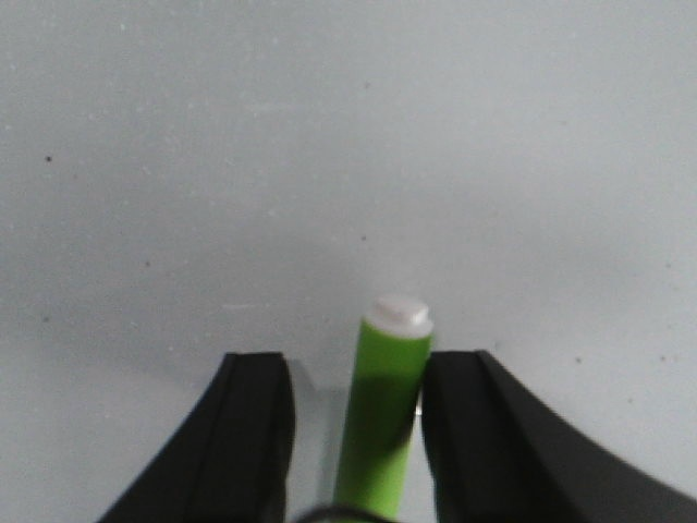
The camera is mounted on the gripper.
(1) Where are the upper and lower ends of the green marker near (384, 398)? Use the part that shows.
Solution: (398, 295) and (368, 513)
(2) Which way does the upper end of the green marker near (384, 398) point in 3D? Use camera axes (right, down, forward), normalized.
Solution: x=0.11, y=-0.96, z=-0.26
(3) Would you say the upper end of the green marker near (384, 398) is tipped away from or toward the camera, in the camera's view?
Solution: toward
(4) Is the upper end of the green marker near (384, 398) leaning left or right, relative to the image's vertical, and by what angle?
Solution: 8 degrees right
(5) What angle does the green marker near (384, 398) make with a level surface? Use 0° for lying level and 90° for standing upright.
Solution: 2 degrees
